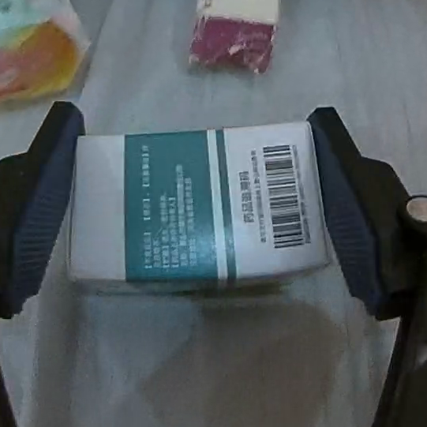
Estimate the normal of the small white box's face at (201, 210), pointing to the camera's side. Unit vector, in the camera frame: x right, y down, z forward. x=0.00, y=-0.16, z=-0.99
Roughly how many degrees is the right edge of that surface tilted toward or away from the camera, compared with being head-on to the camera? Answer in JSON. {"direction": "toward", "degrees": 1}
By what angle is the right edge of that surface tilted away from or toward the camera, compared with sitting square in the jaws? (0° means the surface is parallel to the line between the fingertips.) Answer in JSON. {"direction": "toward", "degrees": 3}
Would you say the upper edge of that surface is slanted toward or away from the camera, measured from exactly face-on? away
